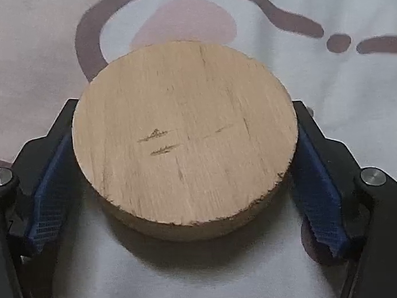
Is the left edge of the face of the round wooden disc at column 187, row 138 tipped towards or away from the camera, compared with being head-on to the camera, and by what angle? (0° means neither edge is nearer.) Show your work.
Normal (right, down, forward): (0.00, -0.43, -0.90)
Result: away by 2 degrees

